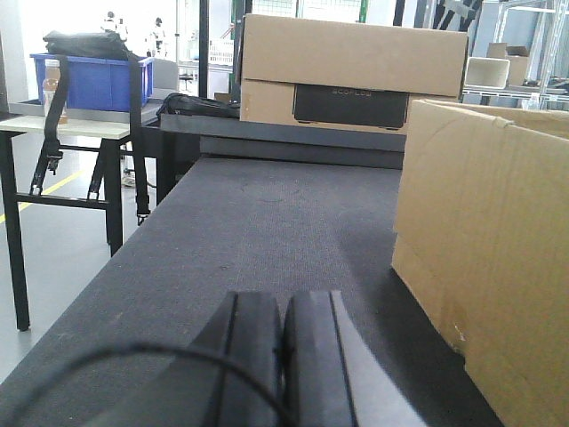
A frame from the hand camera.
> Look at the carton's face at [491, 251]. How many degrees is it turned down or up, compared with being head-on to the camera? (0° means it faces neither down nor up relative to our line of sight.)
down by 3°
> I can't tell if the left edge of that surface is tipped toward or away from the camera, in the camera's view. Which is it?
away
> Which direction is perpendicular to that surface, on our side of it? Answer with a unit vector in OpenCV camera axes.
x=-1.00, y=-0.01, z=-0.08
